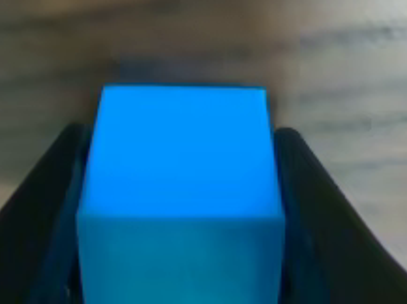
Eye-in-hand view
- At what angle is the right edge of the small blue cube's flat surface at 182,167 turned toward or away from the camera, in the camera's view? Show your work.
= Normal (right, down, forward): x=0.03, y=-0.71, z=-0.70
Result: Away by 1 degree
